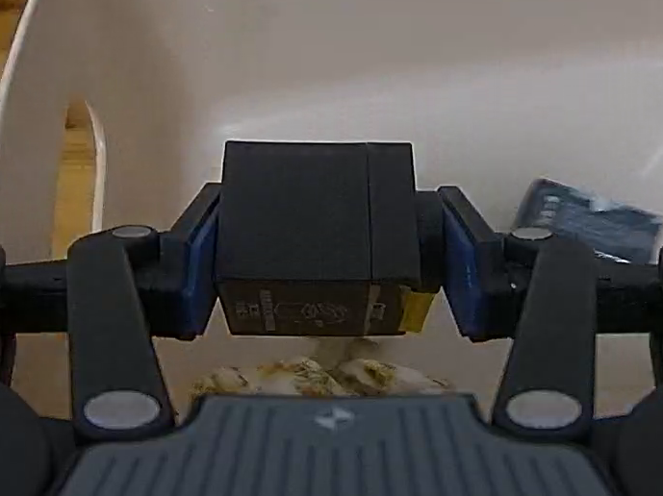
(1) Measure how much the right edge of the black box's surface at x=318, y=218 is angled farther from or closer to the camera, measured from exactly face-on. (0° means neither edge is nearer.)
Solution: 3 deg closer to the camera.
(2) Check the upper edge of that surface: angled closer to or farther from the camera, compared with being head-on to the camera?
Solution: Farther from the camera.
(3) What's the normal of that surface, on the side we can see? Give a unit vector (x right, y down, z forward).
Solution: (-0.03, -0.41, -0.91)
